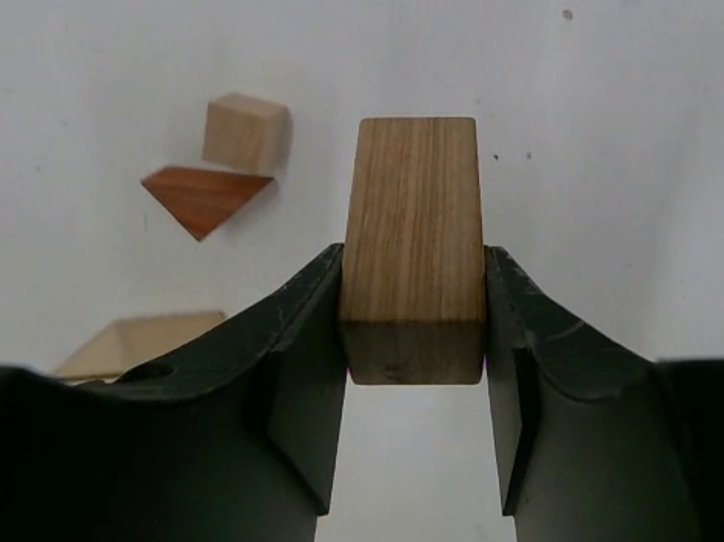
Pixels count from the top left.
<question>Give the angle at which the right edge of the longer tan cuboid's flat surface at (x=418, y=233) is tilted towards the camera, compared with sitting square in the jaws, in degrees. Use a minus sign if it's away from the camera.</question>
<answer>1</answer>
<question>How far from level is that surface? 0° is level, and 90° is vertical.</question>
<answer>60 degrees.</answer>
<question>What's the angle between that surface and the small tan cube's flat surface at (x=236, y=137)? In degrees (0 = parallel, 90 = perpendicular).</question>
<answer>58 degrees.</answer>
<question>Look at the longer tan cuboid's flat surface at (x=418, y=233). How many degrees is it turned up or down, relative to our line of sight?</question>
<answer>37 degrees up.</answer>
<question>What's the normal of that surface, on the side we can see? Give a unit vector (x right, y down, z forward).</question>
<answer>(-0.13, -0.55, -0.82)</answer>
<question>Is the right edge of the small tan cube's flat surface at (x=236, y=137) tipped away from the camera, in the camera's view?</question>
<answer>No.</answer>
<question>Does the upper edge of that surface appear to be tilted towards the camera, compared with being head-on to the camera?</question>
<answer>Yes.</answer>
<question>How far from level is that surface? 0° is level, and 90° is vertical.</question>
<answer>2 degrees.</answer>
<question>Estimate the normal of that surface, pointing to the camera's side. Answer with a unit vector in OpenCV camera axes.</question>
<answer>(-0.19, 0.42, -0.89)</answer>
